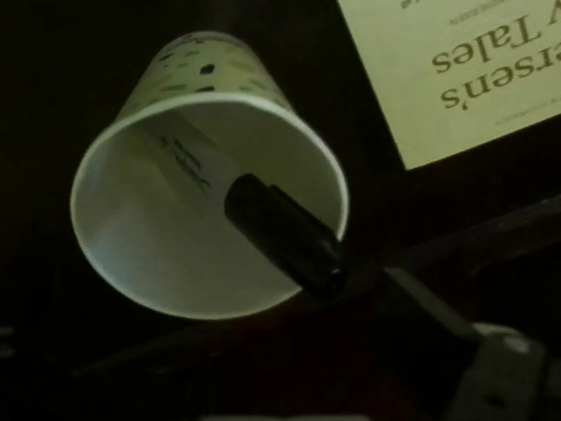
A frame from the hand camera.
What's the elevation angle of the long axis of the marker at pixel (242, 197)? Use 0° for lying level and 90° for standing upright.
59 deg

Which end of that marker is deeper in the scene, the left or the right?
Left

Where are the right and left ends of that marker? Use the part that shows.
(345, 285) and (146, 115)

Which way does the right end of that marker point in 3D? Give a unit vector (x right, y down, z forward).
x=0.59, y=0.50, z=-0.63

